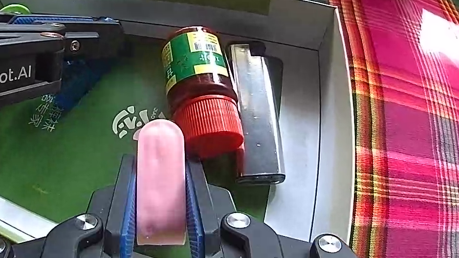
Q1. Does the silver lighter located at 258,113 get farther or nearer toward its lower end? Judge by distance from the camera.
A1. nearer

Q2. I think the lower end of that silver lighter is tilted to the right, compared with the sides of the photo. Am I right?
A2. yes

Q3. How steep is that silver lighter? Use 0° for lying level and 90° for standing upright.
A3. 1 degree

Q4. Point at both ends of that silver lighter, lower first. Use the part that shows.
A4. 267,185 and 244,42

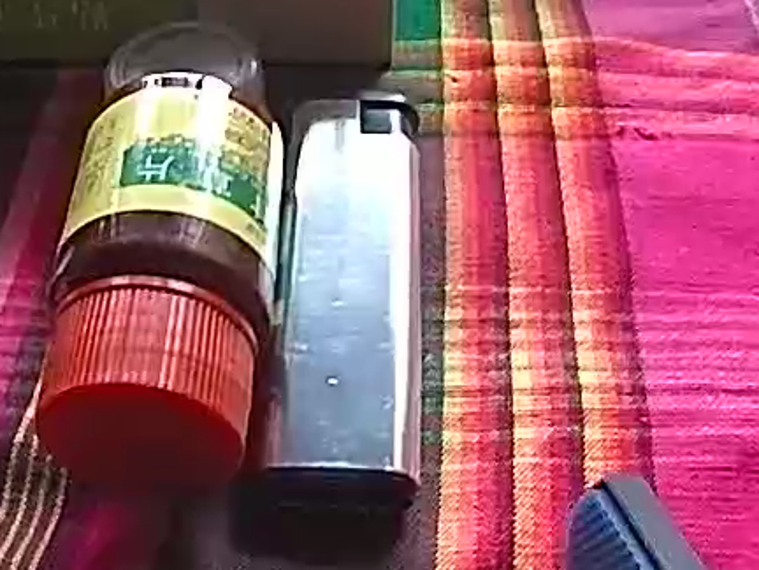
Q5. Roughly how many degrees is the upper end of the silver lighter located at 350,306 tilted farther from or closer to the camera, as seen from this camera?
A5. farther by 41 degrees

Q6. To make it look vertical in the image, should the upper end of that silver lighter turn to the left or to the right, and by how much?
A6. turn it left by 3 degrees

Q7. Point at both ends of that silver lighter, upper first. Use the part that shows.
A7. 359,91 and 338,520

